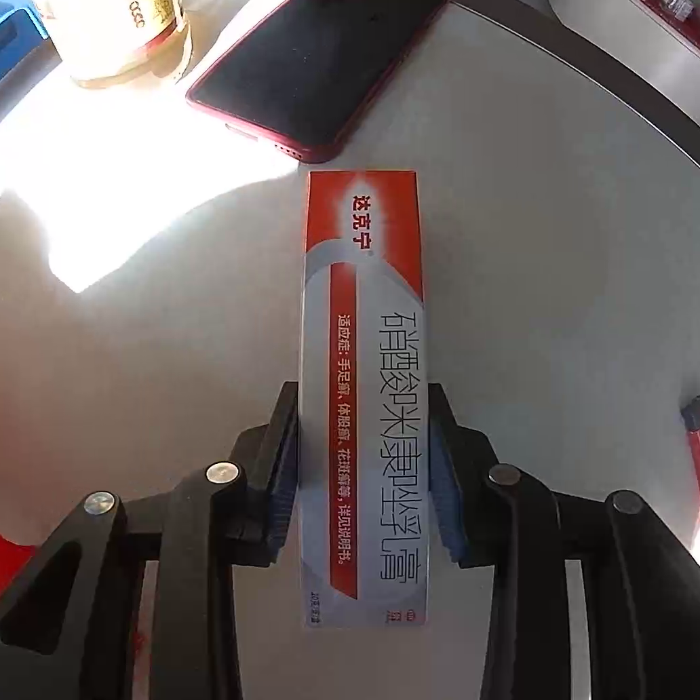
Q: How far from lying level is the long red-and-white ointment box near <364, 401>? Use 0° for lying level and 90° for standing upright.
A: 3 deg.
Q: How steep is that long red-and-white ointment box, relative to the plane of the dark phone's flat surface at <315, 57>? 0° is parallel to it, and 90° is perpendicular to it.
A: 2 deg.
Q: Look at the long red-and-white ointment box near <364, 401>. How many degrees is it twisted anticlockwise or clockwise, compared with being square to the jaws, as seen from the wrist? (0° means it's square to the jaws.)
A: 0 deg.
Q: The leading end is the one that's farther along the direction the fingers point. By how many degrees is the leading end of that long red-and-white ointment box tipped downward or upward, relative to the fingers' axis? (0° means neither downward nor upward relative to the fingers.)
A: Up by 58 deg.
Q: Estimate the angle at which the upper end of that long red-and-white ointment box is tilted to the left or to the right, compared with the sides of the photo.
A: 0 deg.
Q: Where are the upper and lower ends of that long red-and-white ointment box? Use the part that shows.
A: <362, 169> and <365, 628>
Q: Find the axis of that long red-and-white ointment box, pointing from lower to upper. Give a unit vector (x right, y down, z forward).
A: x=0.00, y=-0.99, z=0.13
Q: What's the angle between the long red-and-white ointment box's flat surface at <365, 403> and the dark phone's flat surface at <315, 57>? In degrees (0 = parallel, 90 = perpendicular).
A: 6 deg.
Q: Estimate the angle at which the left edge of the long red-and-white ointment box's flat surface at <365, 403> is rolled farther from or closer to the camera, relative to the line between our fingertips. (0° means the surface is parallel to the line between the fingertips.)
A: Farther by 1 deg.
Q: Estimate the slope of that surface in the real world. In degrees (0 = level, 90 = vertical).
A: 6 deg.
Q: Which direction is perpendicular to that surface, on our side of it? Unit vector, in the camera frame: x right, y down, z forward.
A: x=-0.02, y=-0.13, z=-0.99
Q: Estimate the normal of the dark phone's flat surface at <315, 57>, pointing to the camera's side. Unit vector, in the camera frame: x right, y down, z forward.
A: x=0.08, y=-0.17, z=-0.98
